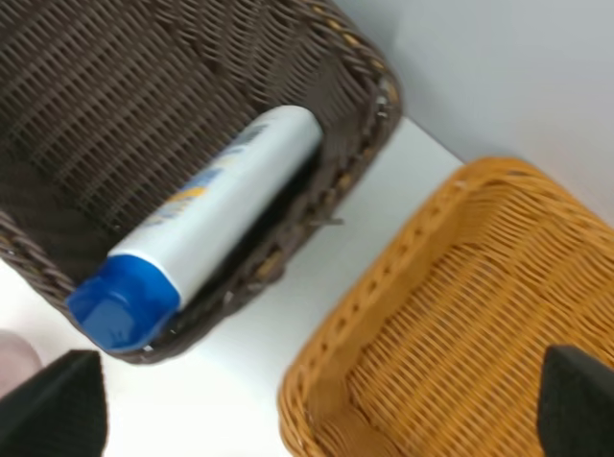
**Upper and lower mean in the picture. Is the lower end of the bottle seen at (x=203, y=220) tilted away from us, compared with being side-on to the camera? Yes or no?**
no

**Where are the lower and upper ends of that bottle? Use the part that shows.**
(x=93, y=341) and (x=304, y=107)

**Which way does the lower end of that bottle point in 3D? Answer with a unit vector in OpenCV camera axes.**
(-0.40, 0.60, -0.70)

